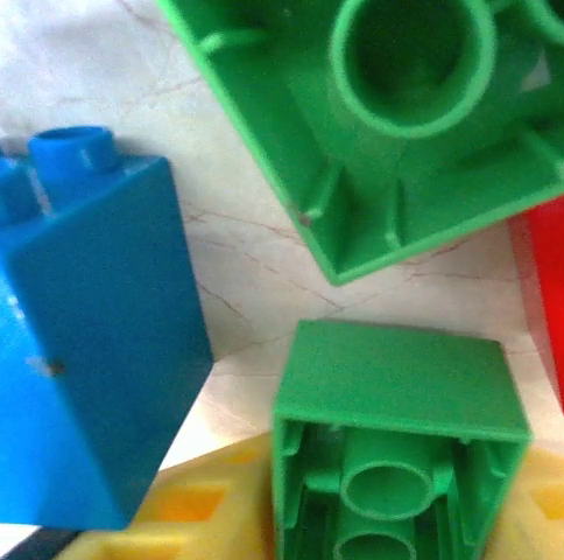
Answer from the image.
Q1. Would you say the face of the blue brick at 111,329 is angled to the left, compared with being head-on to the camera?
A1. No.

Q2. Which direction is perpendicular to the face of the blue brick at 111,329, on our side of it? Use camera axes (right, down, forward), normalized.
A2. x=0.95, y=0.02, z=-0.31

